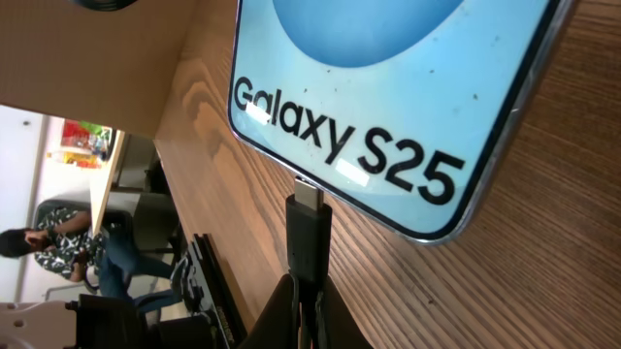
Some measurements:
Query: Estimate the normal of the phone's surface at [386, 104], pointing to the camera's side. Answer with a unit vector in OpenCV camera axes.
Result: [-0.62, 0.10, -0.78]
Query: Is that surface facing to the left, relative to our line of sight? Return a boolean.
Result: True
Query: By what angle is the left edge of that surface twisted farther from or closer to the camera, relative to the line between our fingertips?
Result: 38 degrees farther
